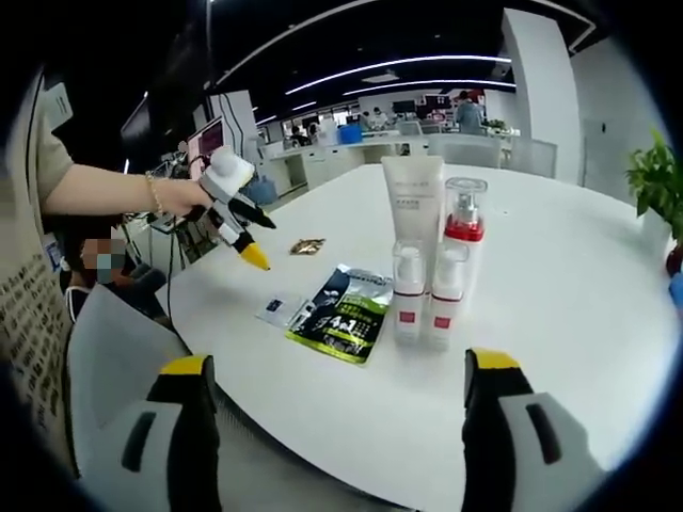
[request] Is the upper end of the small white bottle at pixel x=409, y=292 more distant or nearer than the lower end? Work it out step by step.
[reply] Ends: upper x=409, y=241; lower x=405, y=343
Axis, lower to upper (right, down, forward): [-0.14, -0.88, -0.46]
Result: Nearer.
